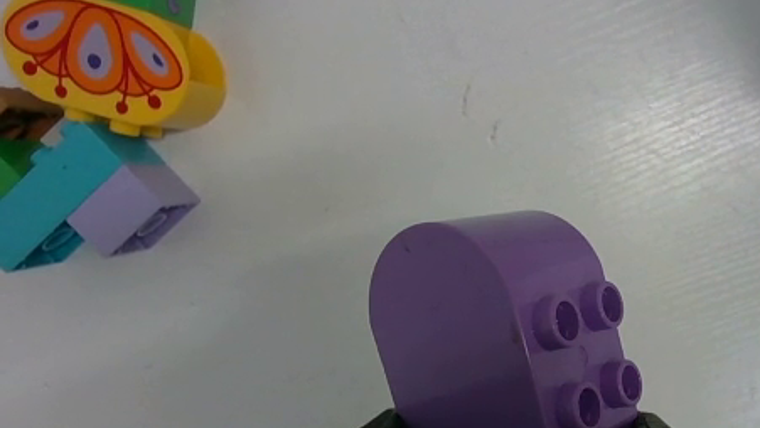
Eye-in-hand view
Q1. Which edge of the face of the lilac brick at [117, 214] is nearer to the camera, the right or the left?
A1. the right edge

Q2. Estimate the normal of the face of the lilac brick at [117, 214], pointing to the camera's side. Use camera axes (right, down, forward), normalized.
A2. (-0.19, 0.09, -0.98)

